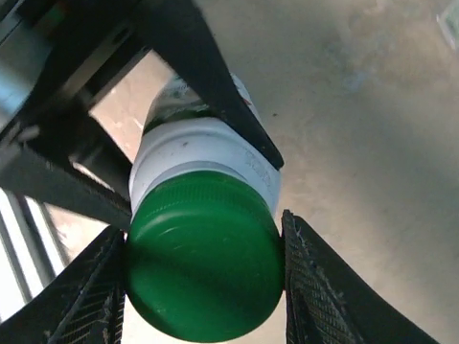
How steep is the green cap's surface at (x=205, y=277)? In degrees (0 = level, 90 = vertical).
25 degrees
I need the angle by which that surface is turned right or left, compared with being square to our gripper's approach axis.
1 degree left
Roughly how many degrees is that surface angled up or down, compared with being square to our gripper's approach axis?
16 degrees up
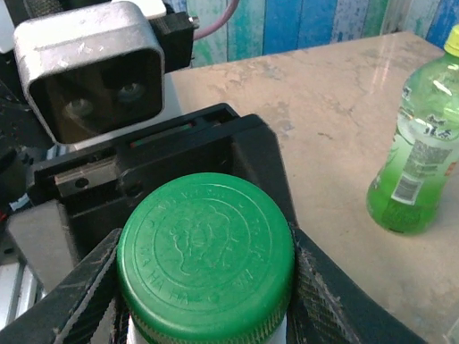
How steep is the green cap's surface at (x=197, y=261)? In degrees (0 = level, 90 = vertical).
11 degrees
